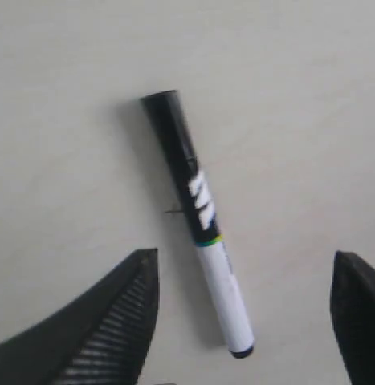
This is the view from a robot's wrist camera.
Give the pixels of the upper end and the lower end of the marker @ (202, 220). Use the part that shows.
(160, 92) and (245, 356)
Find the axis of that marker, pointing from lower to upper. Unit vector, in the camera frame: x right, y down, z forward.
[-0.30, -0.91, -0.30]
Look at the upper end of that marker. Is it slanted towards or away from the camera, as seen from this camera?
towards
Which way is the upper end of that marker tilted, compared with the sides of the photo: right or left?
left
